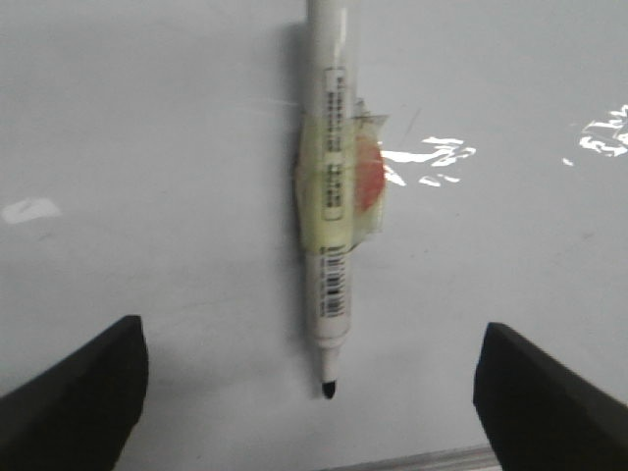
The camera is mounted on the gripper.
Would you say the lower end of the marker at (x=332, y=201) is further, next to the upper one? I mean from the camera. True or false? true
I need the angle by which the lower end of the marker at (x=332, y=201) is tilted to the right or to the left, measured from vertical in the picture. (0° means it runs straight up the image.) 1° left
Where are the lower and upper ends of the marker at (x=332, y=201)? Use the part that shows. (x=327, y=397) and (x=337, y=0)
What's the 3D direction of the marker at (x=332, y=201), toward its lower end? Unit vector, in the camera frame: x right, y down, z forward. [-0.02, 0.97, 0.24]
